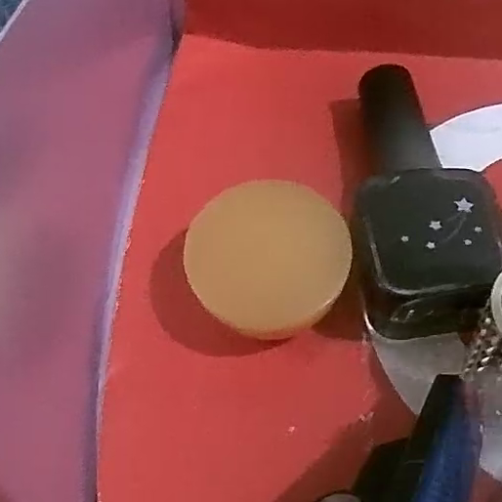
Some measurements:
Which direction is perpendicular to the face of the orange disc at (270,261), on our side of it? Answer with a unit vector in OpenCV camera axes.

[-0.09, -0.51, -0.85]

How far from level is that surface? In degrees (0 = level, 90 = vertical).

4 degrees

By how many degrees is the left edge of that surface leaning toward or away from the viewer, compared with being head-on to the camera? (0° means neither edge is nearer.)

away by 4 degrees

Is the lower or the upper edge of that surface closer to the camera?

lower

